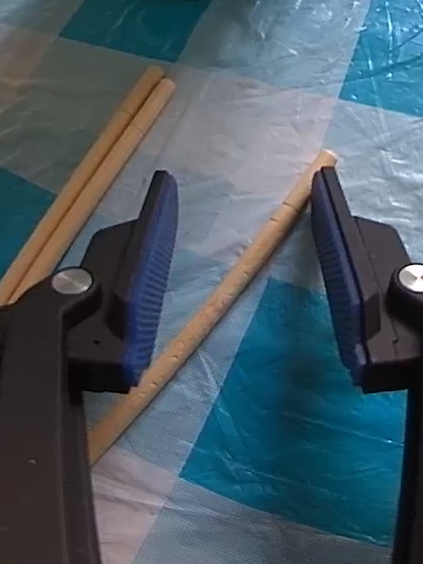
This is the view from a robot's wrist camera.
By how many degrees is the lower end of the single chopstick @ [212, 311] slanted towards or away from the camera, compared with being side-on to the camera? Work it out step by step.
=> Ends: lower [83, 457]; upper [332, 152]
Axis, upper to lower (right, down, forward): (-0.61, 0.78, -0.08)
Result: towards by 2 deg
